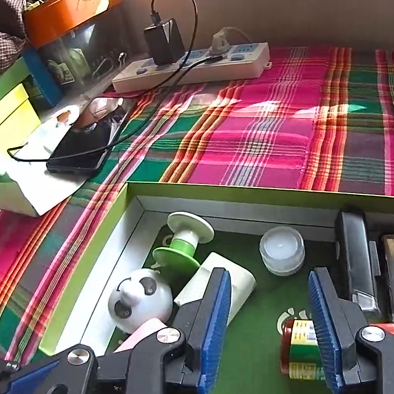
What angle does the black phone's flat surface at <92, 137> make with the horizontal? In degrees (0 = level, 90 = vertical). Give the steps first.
Normal (right, down, forward): (0.02, -0.67, -0.74)
Up: (-0.32, -0.66, -0.68)
Result: 20 degrees
